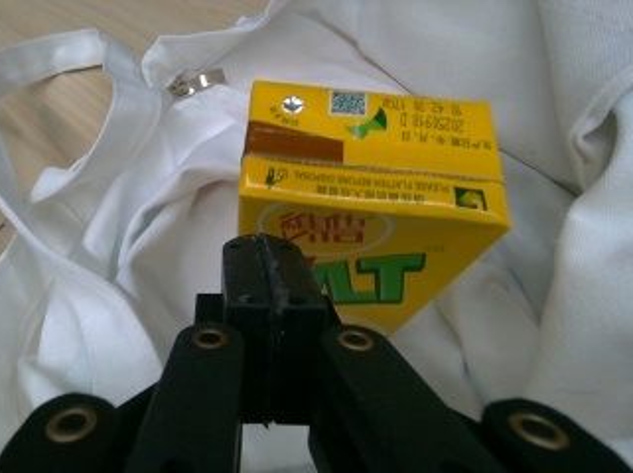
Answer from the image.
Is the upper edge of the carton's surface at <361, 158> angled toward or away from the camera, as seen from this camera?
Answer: away from the camera
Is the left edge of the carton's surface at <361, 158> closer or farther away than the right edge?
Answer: closer
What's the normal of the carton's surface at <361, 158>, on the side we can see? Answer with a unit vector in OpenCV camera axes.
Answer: (0.15, -0.43, -0.89)
